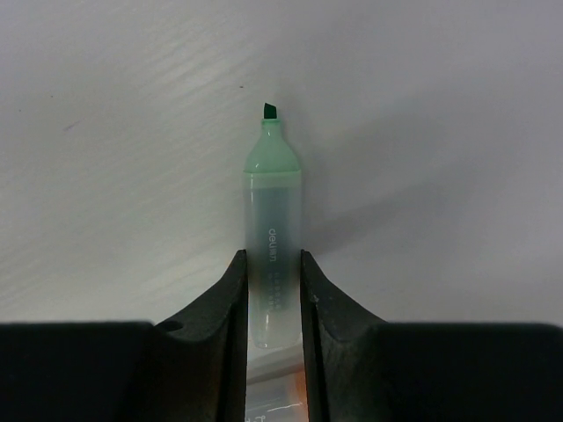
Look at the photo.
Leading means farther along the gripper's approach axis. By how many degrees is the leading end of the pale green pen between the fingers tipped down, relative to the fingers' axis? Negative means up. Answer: -55
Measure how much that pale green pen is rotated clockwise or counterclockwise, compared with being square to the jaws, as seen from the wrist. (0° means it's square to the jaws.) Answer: 1 deg counterclockwise
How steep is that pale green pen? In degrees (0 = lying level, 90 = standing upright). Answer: 0 deg
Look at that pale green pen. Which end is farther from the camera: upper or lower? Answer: the lower end
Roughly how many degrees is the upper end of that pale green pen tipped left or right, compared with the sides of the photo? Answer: 2 deg left
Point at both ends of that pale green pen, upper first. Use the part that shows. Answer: [269, 104] and [276, 347]
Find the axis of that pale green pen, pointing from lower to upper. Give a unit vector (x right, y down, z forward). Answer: (-0.02, -0.97, -0.25)
